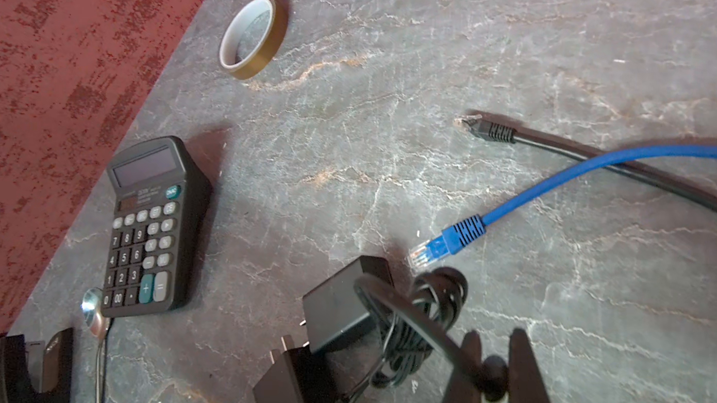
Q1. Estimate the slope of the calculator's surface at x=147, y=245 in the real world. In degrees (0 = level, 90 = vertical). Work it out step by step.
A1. Normal (right, down, forward): [-0.67, -0.11, -0.73]
Up: [-0.68, -0.23, -0.69]
Result: 8°

